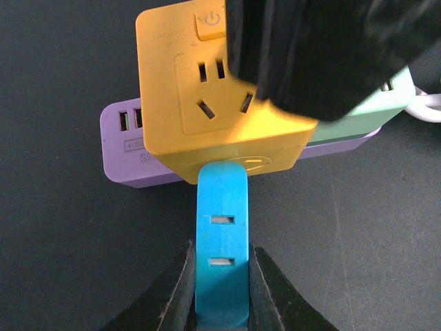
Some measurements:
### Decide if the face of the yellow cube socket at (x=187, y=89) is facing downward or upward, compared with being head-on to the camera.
Up.

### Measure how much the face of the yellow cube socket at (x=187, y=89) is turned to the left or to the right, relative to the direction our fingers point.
Left by 6 degrees.

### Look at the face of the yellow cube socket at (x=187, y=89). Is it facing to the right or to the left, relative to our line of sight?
Left.

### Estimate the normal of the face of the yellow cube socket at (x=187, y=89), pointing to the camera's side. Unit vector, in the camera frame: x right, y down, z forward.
x=-0.09, y=-0.21, z=-0.97

